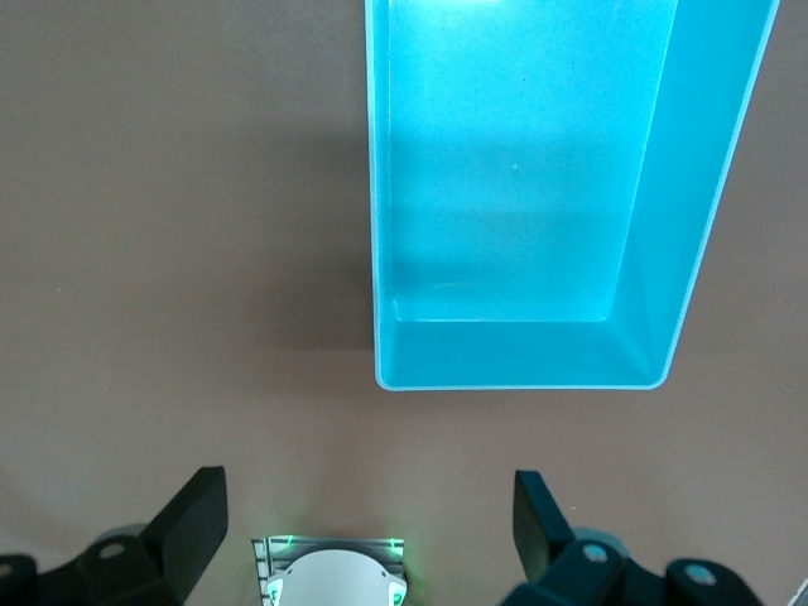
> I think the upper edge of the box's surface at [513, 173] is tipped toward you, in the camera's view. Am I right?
Yes
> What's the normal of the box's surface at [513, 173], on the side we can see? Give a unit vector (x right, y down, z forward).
[0.00, 0.44, -0.90]
